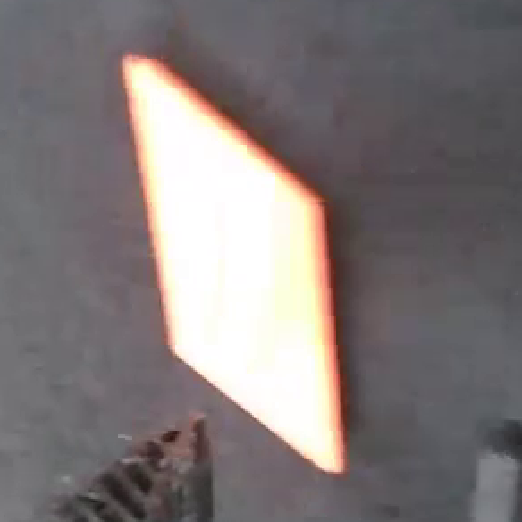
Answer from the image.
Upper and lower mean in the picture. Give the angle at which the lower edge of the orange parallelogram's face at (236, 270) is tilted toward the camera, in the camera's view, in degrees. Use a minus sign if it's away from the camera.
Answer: -18
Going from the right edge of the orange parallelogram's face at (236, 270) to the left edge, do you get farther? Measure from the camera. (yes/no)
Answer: Yes.
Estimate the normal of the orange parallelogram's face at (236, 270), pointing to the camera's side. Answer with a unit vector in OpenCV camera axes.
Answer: [-0.16, 0.29, -0.94]
